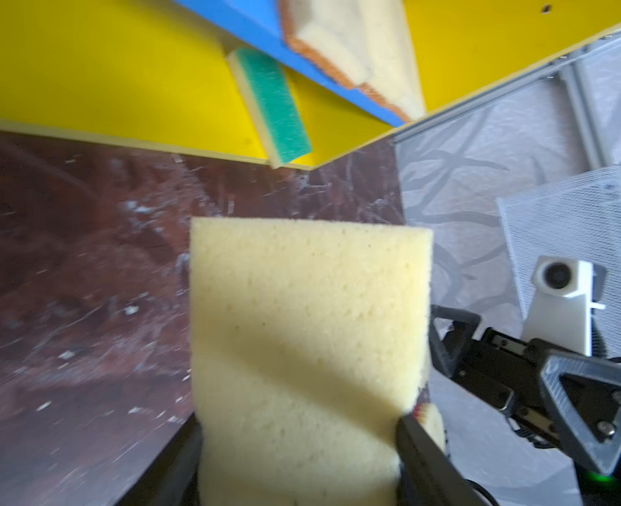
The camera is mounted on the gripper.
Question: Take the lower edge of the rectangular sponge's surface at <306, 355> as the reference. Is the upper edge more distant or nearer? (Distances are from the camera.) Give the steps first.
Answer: Normal (right, down, forward): (0.08, 0.08, -0.99)
Result: Nearer.

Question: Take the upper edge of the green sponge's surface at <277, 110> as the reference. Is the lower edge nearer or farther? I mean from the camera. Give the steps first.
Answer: Normal (right, down, forward): (0.78, -0.14, -0.61)
Result: Nearer.

